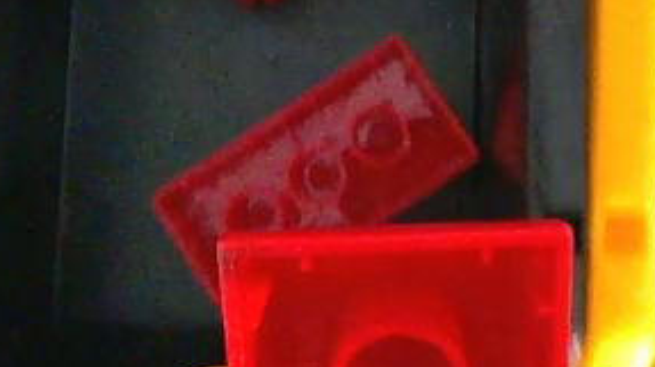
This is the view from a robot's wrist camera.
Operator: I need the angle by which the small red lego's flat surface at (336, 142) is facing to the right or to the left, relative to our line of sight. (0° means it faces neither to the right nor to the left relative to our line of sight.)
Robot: Left by 4 degrees
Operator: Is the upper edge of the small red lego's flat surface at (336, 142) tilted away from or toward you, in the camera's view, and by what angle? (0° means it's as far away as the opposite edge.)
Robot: Away by 3 degrees
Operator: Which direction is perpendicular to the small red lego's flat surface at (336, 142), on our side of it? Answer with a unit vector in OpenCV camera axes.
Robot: x=-0.08, y=-0.01, z=-1.00
